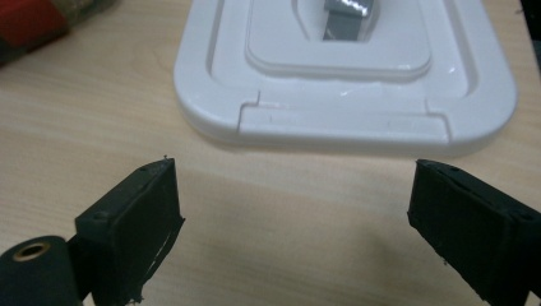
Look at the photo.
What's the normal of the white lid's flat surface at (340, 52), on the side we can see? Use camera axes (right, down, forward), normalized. (-0.01, -0.46, -0.89)
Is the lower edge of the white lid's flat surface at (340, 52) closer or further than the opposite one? closer
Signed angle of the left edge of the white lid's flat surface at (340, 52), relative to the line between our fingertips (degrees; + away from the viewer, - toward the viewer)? 1
